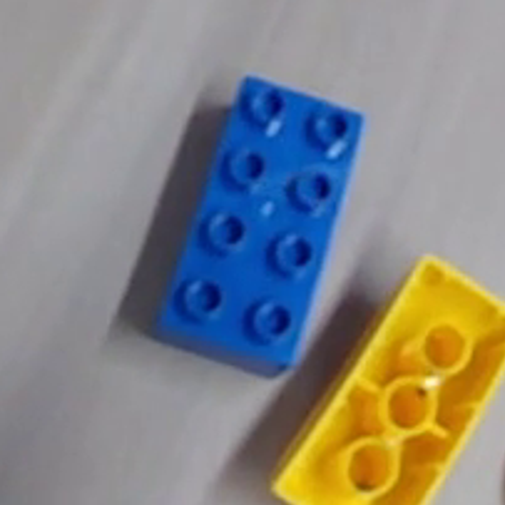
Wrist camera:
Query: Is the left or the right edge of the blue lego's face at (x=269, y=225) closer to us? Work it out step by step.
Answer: Normal (right, down, forward): [0.19, -0.26, -0.94]
Result: left
